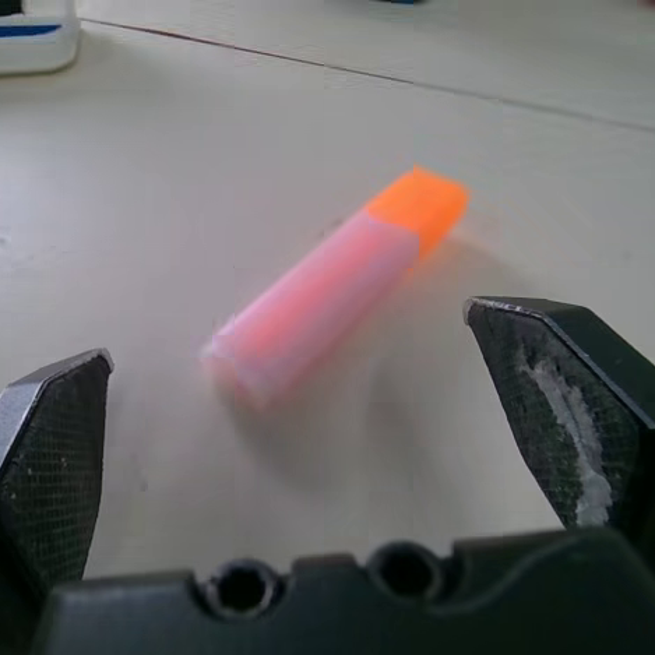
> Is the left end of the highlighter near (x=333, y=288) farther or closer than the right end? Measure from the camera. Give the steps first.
Ends: left (x=223, y=388); right (x=454, y=177)
Axis, right to left (right, down, forward): (-0.60, 0.58, -0.55)
Result: Closer
